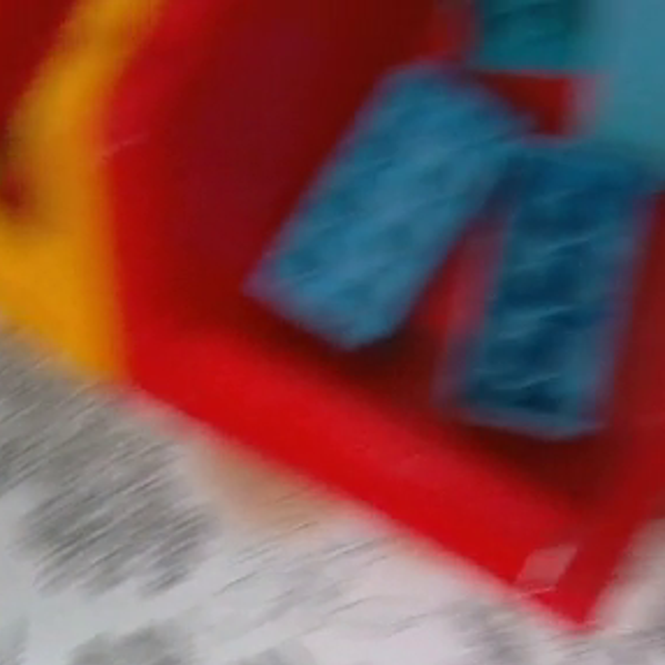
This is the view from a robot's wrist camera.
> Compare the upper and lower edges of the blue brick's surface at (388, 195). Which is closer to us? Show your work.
Normal (right, down, forward): x=-0.22, y=-0.25, z=-0.94
Result: lower
